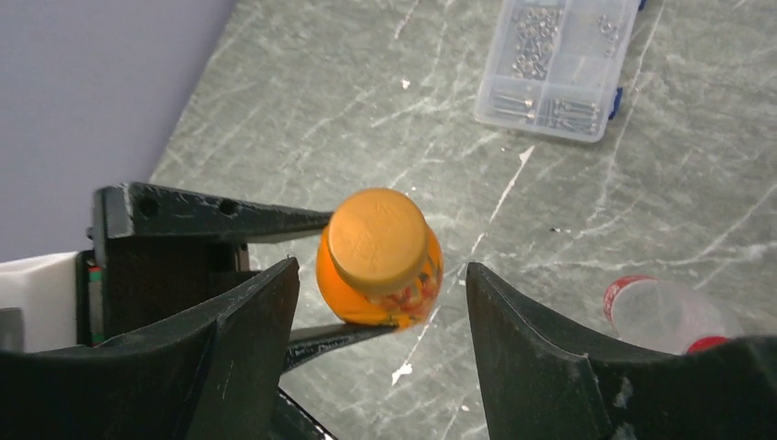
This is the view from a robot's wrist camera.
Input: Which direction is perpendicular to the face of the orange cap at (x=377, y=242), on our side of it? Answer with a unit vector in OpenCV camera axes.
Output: x=-0.08, y=-0.26, z=-0.96
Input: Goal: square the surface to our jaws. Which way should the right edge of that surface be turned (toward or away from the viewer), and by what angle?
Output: Turn it away from the viewer by 3 degrees
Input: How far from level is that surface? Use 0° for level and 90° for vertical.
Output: 19 degrees
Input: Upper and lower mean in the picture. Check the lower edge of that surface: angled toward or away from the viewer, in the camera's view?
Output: Toward
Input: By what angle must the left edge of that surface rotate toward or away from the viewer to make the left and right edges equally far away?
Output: Turn it toward the viewer by 6 degrees
